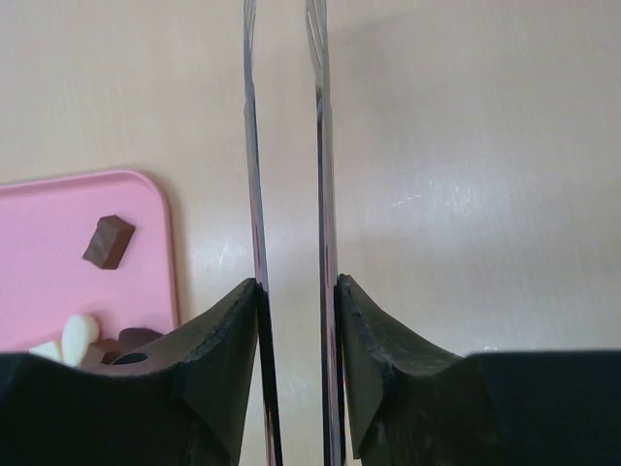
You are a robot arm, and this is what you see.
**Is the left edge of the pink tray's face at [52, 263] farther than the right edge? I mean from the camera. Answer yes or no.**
Yes

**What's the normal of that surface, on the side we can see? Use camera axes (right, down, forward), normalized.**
x=-0.16, y=-0.05, z=-0.99

